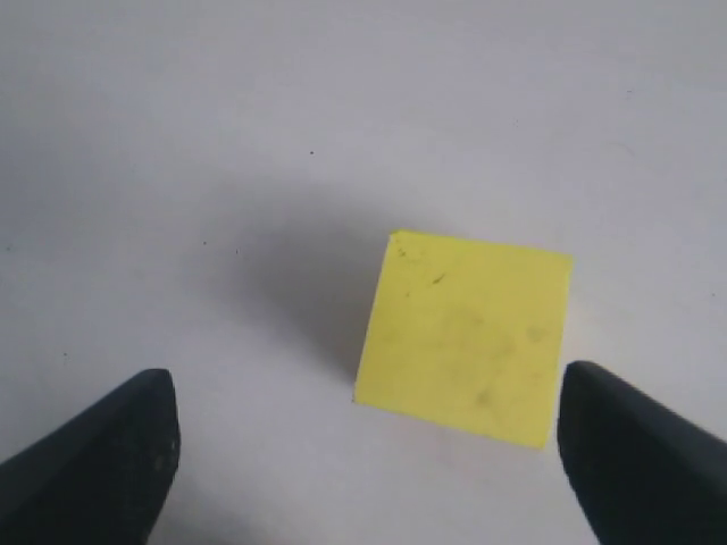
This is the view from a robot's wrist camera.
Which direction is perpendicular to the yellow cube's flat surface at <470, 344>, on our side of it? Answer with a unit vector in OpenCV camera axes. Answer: x=-0.22, y=-0.19, z=-0.96
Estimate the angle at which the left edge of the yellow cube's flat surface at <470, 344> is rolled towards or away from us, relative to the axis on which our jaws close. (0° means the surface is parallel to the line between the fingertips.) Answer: 14° away.
